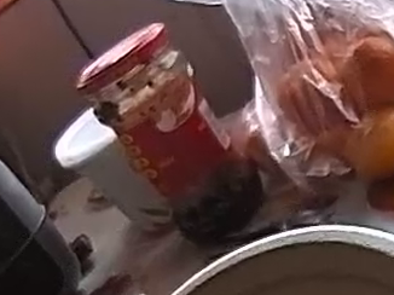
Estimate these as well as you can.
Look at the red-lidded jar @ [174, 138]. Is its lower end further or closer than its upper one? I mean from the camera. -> Further.
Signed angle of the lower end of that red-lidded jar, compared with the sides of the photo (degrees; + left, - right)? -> -35
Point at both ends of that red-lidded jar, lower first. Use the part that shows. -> [240, 229] and [111, 47]
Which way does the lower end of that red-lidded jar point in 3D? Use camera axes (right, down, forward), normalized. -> (0.56, 0.77, 0.30)
